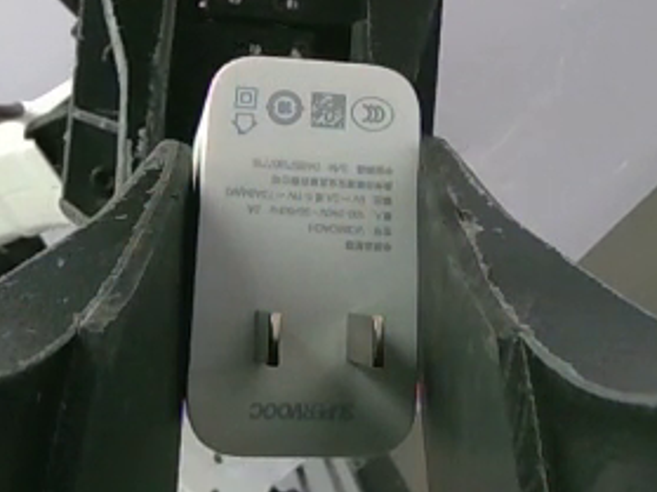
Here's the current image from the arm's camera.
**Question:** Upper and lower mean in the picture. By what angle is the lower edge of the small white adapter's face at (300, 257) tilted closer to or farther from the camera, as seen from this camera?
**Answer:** Closer by 5°

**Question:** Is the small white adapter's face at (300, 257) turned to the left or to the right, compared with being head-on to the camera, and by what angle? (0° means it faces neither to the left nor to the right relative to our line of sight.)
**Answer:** Right by 7°

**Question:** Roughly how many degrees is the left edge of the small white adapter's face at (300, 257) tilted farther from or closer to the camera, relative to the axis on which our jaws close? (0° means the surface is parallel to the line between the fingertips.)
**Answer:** Closer by 8°

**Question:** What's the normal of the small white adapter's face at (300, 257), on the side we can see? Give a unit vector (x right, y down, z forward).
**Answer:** x=0.14, y=-0.09, z=-0.99

